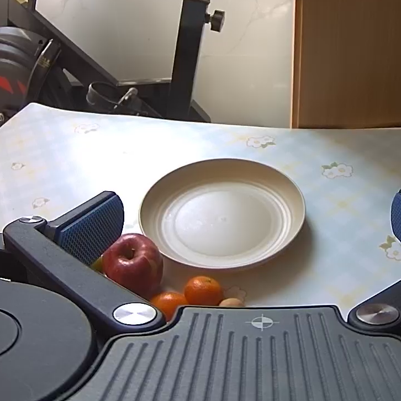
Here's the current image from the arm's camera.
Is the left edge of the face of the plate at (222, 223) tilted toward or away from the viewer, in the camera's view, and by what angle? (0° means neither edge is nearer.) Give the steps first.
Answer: Normal (right, down, forward): [-0.11, -0.74, -0.66]
Result: Away from the viewer by 7°.
